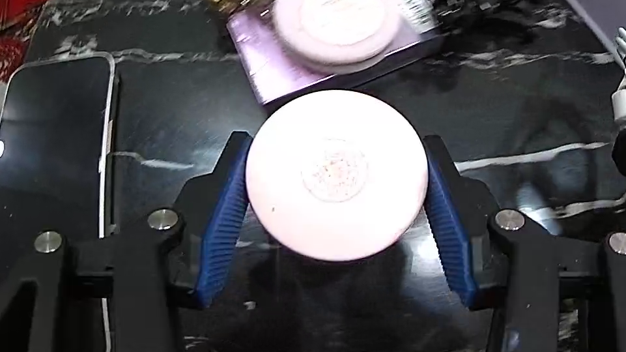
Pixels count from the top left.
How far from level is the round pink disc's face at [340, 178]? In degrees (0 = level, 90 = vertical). 2°
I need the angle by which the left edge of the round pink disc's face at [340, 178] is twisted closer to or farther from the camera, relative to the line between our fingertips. 1° farther
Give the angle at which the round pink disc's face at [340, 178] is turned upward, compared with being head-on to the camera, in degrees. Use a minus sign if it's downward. 16
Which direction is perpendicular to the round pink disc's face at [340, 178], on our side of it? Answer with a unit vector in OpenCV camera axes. x=-0.04, y=-0.28, z=-0.96
